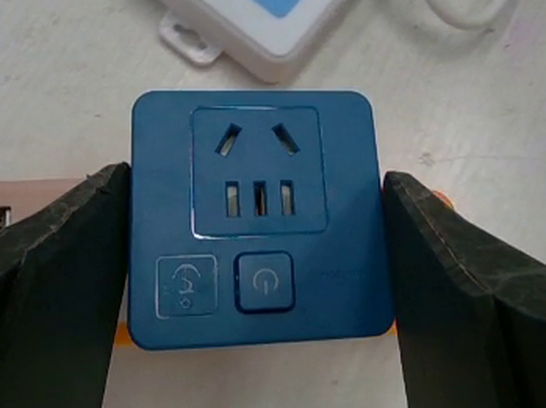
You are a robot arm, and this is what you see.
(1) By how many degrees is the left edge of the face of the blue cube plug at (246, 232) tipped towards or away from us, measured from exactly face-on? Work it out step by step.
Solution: Normal (right, down, forward): x=0.10, y=-0.22, z=-0.97
Result: towards us by 3°
